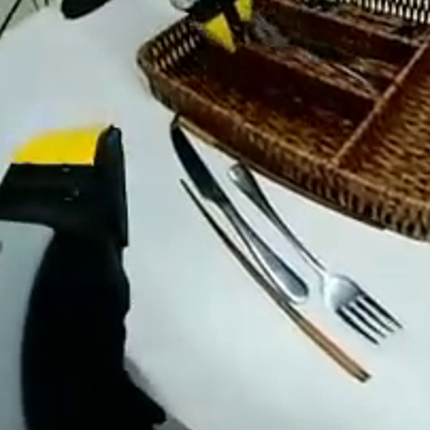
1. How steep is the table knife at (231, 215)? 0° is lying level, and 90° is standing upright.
0 degrees.
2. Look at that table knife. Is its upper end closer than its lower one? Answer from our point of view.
No.
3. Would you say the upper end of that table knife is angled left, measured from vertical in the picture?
Yes.
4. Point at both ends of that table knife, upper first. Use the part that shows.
(166, 123) and (305, 300)
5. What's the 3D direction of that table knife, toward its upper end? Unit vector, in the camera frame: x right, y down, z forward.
x=-0.46, y=-0.68, z=0.56
